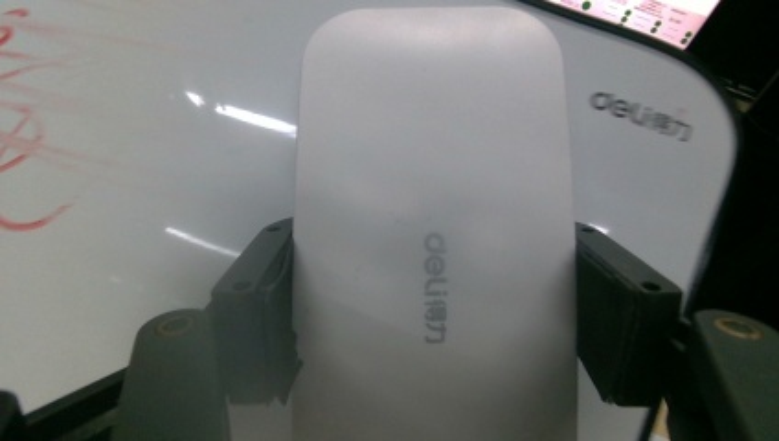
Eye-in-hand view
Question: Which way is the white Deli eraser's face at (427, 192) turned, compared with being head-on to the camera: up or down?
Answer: Up.

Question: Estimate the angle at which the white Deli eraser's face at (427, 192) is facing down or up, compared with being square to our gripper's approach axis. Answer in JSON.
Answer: {"direction": "up", "degrees": 25}

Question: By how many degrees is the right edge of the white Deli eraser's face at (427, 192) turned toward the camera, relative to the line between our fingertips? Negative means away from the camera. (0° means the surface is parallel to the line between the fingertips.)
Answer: 2

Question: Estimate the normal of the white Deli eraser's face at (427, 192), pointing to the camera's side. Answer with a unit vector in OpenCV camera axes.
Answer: [-0.02, -0.12, -0.99]

